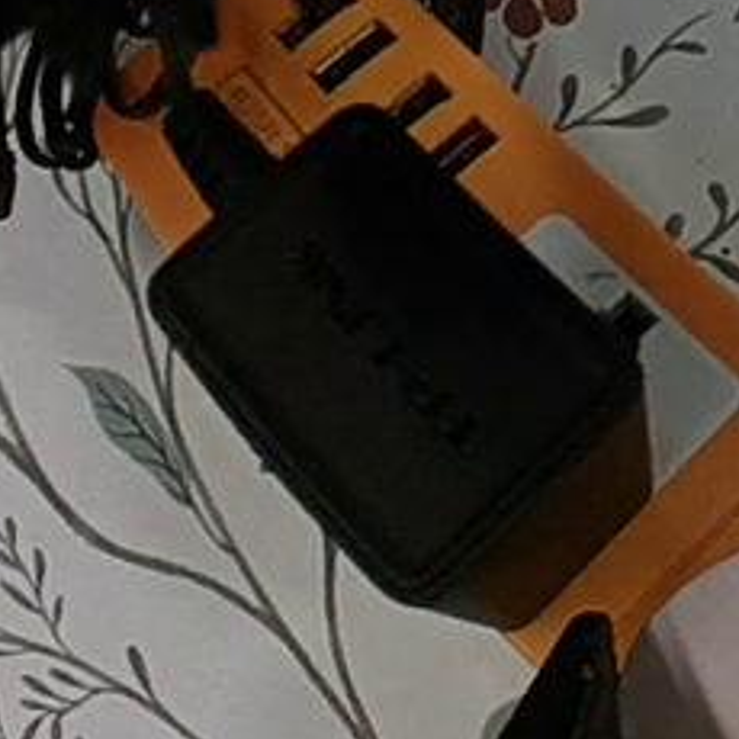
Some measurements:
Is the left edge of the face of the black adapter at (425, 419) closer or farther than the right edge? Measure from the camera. Farther
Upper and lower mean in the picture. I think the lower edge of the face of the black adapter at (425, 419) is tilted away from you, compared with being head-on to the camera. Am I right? No
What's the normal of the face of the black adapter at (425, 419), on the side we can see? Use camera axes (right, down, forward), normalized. x=-0.24, y=-0.26, z=-0.93
